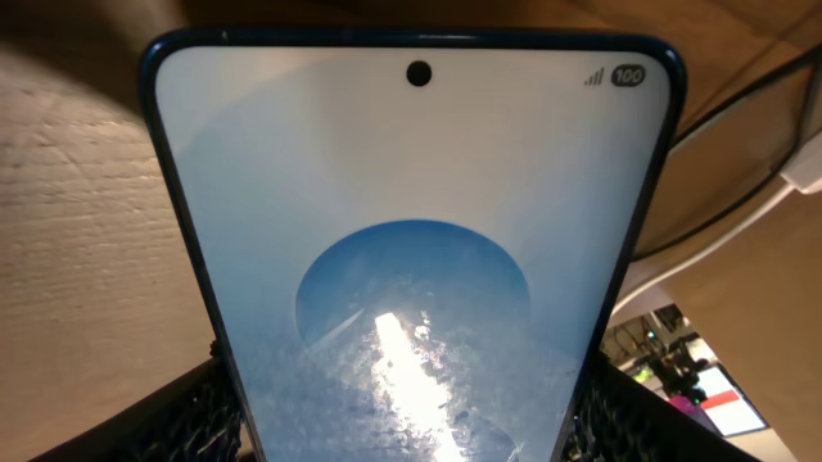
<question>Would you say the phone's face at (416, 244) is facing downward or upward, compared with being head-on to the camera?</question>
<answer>Down</answer>
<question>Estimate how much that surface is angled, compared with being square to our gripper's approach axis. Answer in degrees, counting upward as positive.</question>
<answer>-2</answer>
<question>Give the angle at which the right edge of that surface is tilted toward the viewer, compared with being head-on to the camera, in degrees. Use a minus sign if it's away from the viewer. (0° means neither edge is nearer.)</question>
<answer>-2</answer>
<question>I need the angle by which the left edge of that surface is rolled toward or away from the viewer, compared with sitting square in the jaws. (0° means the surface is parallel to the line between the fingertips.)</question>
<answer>Toward by 2 deg</answer>
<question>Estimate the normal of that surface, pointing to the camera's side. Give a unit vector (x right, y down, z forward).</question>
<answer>(0.02, 0.48, -0.88)</answer>
